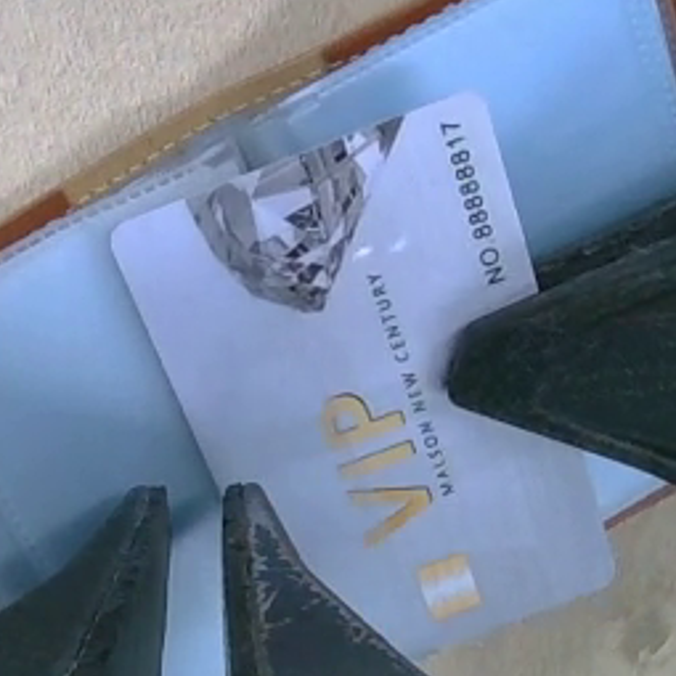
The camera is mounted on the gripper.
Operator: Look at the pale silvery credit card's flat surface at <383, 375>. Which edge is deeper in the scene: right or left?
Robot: right
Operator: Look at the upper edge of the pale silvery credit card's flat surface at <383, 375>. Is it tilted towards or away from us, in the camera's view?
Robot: towards
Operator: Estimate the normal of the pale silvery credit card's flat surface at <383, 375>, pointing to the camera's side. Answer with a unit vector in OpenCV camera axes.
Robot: (0.25, 0.32, -0.91)
